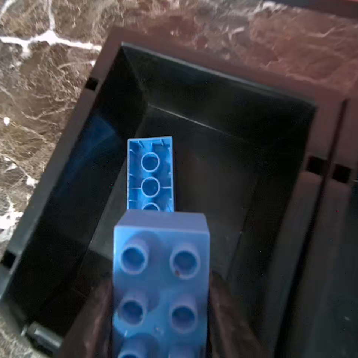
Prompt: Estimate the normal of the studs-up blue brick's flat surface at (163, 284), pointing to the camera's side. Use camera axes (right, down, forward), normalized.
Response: [-0.02, 0.04, -1.00]

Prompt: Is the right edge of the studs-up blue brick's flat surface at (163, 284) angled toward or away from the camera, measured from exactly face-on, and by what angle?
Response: Toward the camera by 5 deg.

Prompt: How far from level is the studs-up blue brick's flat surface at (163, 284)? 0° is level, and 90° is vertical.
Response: 10 deg.

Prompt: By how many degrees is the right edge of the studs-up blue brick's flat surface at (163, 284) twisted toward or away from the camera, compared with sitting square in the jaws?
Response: Toward the camera by 6 deg.

